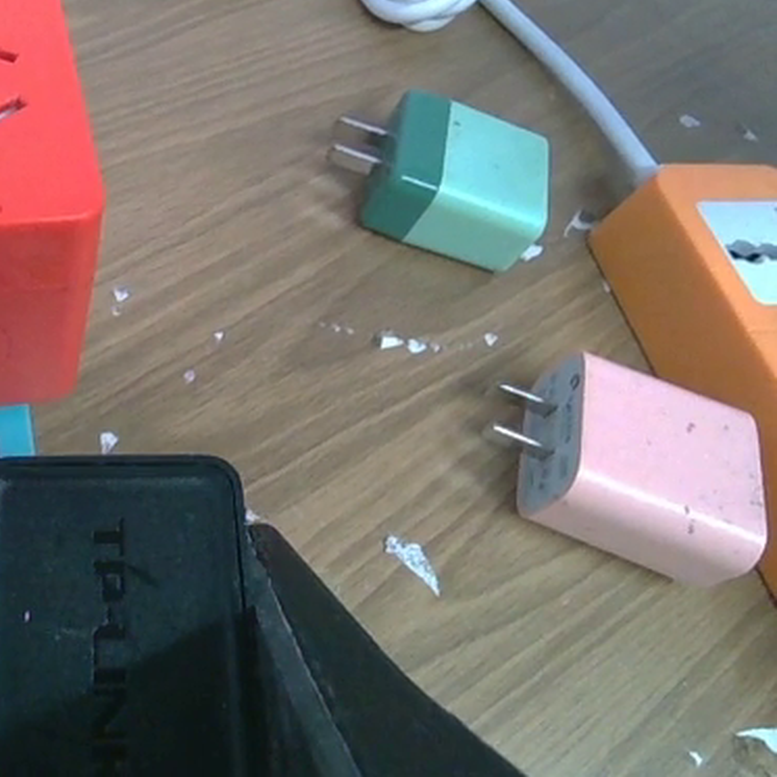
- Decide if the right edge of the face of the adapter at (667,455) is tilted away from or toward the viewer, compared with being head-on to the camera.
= away
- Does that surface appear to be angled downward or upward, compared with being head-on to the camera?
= up
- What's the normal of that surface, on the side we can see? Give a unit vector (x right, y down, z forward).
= (0.38, -0.43, -0.82)
